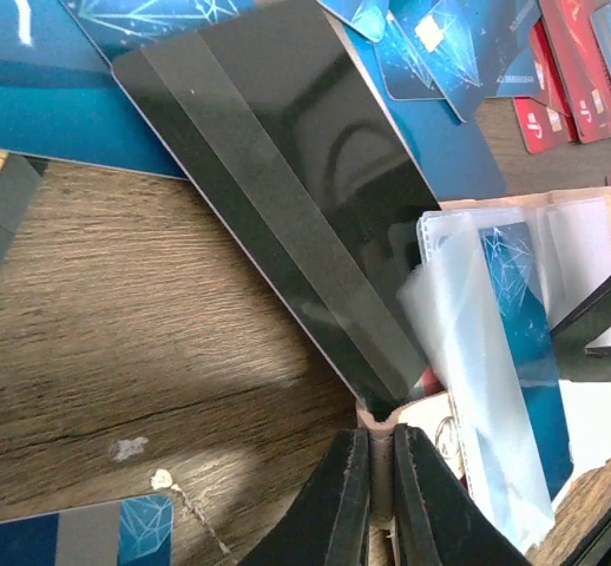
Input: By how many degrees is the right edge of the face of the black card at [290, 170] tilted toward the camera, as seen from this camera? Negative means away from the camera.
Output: -29
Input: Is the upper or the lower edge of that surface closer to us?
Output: Lower.
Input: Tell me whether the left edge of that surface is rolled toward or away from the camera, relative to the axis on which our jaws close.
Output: Toward.
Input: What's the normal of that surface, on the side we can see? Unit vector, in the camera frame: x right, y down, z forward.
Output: (0.48, -0.11, -0.87)
